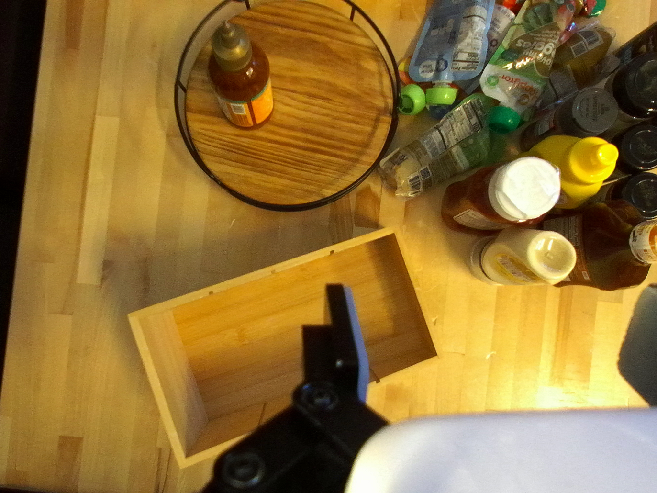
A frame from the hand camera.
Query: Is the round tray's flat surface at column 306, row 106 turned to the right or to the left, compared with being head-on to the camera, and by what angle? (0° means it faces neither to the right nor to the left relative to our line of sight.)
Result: To the right by 1°
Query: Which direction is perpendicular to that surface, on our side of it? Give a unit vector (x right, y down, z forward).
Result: x=0.05, y=-0.05, z=-1.00
